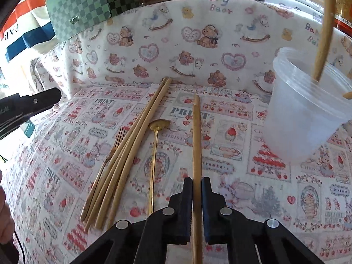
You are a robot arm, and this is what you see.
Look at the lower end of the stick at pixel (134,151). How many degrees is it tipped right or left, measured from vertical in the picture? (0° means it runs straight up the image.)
23 deg left
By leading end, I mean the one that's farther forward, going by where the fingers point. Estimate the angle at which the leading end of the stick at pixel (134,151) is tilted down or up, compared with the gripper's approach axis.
43 deg up
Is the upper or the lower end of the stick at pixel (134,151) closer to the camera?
lower
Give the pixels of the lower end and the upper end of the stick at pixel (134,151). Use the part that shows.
(108,228) and (170,78)
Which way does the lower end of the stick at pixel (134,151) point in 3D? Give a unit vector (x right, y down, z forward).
(-0.26, 0.79, -0.55)
